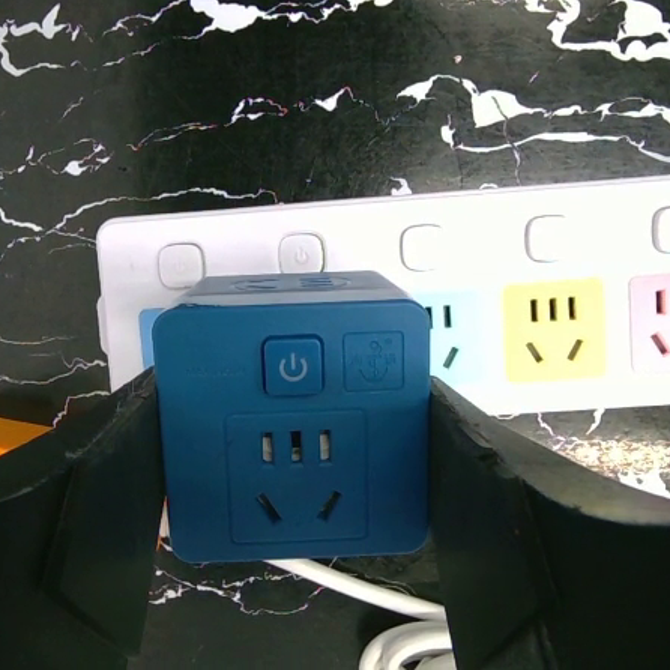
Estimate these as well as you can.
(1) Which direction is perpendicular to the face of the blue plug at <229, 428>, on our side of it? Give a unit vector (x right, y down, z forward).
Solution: x=0.08, y=0.18, z=-0.98
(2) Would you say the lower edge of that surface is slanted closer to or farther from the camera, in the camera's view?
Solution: Farther from the camera.
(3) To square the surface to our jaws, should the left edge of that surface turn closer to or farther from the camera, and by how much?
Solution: Turn it 2 degrees farther from the camera.
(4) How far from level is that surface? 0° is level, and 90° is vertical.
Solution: 6 degrees.
